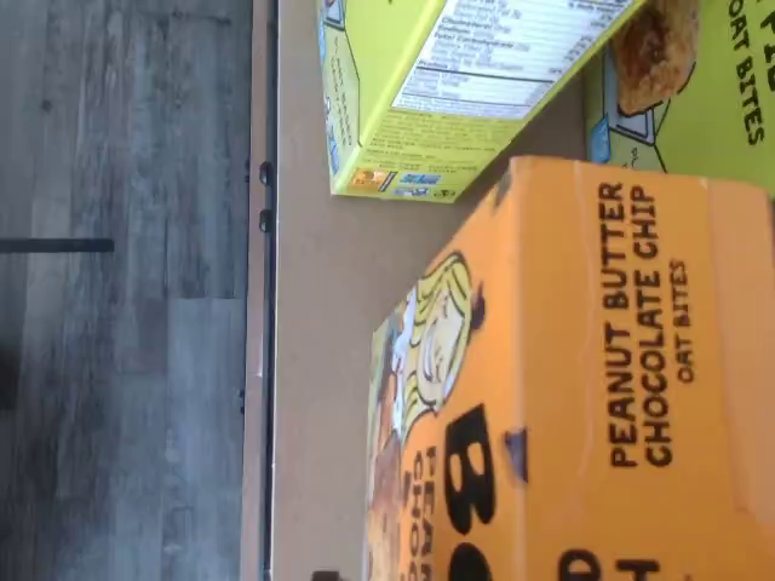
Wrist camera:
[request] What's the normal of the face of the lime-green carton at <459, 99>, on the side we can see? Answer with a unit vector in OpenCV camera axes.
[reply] (0.03, 0.97, -0.25)
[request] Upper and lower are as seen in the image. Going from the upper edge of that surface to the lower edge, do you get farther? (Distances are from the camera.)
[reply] Yep
